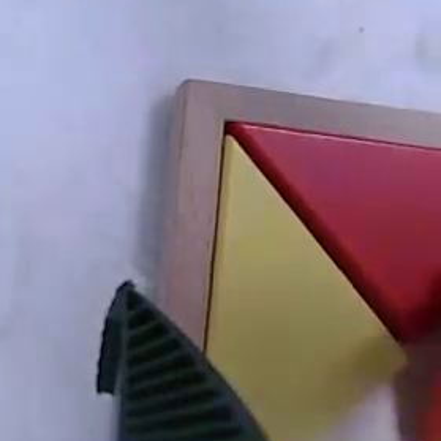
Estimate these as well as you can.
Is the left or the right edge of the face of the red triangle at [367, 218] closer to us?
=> Left.
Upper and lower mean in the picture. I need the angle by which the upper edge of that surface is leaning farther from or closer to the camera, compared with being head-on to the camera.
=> Farther by 5 deg.
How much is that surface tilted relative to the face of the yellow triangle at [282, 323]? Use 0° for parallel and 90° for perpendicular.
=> 2 deg.
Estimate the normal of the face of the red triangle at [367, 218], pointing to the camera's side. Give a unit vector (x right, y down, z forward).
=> [0.44, -0.07, -0.89]
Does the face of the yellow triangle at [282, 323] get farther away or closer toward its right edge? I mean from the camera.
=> Farther away.
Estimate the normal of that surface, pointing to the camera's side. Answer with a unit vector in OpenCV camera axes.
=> [0.41, -0.04, -0.91]
